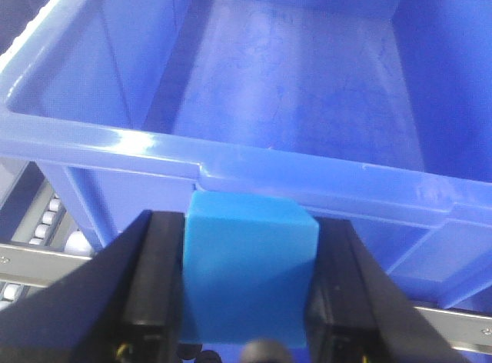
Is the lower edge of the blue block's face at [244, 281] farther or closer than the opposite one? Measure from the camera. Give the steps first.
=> Normal (right, down, forward): (0.07, 0.34, -0.94)
Result: Farther
